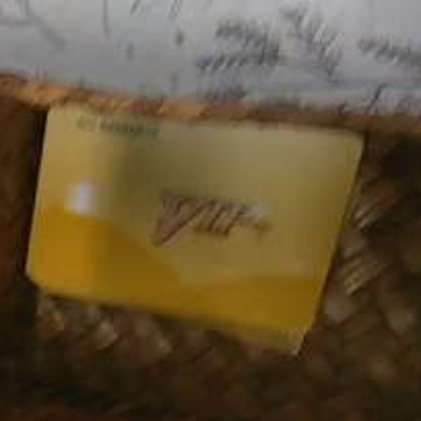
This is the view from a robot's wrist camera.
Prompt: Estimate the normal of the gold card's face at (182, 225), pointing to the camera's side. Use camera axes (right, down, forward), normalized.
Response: [-0.21, 0.07, -0.98]

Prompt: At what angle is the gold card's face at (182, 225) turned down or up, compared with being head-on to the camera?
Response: Down by 5 degrees

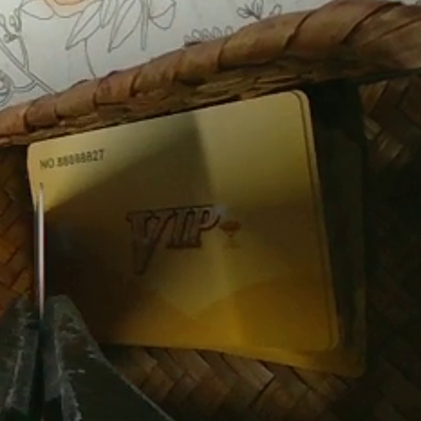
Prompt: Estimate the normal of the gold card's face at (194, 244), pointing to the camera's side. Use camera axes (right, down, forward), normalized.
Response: [-0.58, 0.11, -0.81]

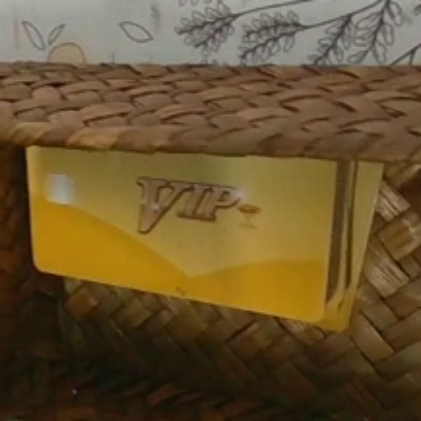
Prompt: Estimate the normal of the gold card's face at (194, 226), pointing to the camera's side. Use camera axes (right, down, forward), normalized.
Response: [-0.35, 0.28, -0.89]

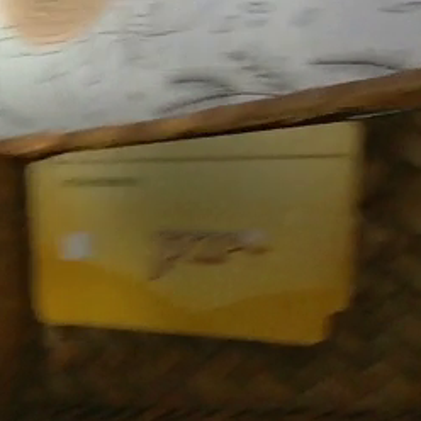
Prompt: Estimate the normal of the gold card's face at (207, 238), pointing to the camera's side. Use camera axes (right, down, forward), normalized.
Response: [-0.10, 0.00, -0.99]

